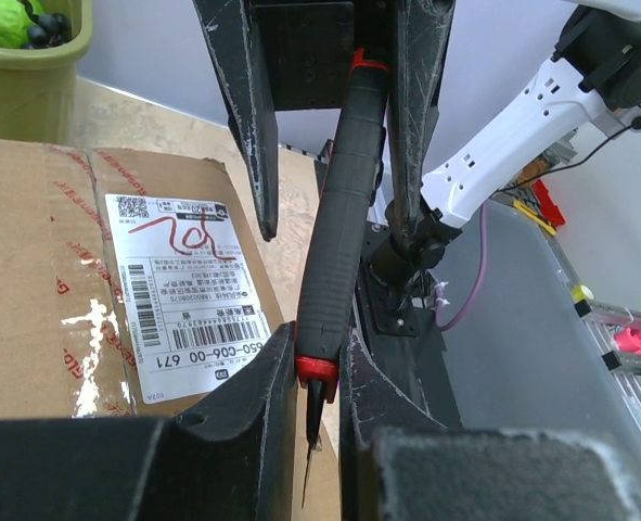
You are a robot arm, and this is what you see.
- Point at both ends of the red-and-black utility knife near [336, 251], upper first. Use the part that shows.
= [372, 50] and [301, 448]
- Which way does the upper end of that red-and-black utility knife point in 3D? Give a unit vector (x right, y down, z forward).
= x=0.17, y=-0.92, z=0.34
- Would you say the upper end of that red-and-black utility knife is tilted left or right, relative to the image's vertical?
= right
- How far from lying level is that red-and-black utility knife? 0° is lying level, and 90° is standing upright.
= 24 degrees
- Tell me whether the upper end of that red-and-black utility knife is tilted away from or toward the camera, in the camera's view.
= away
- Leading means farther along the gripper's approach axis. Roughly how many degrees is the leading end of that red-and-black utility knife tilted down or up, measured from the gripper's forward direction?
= up by 22 degrees
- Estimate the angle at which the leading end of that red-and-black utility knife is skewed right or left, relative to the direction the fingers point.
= right by 10 degrees
